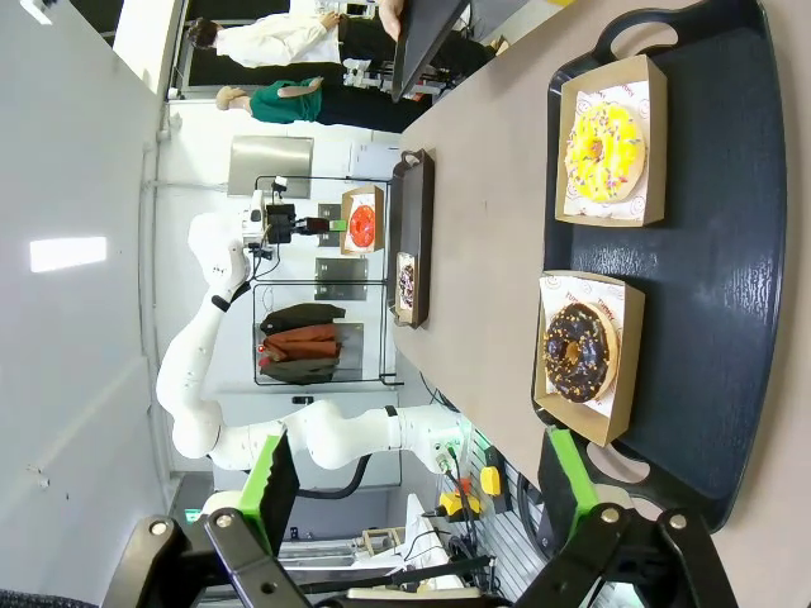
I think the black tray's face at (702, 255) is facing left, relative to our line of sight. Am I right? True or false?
True.
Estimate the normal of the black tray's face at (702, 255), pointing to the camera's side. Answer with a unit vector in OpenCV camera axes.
(-0.96, 0.00, -0.27)
